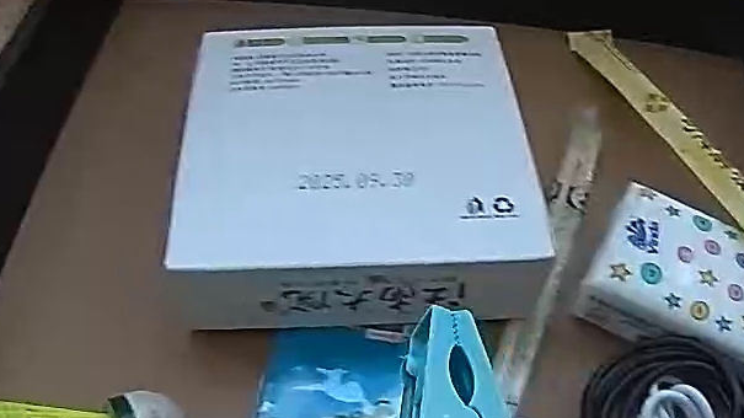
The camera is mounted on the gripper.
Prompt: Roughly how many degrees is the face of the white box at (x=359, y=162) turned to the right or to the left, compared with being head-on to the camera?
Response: 1 degree right

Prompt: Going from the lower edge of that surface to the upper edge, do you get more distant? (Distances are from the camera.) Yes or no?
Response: yes

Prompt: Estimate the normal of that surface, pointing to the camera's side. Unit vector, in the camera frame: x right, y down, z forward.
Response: [0.03, -0.64, -0.77]

